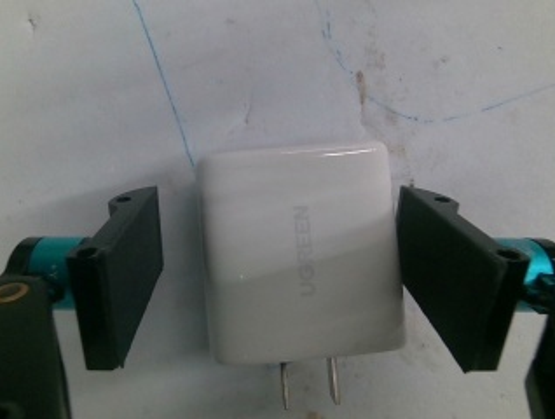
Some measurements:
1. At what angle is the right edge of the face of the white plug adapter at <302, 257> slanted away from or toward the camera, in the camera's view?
Away by 8 deg.
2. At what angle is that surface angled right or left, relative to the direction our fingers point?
Left by 1 deg.
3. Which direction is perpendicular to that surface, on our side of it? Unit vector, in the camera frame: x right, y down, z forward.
[0.07, -0.07, -1.00]
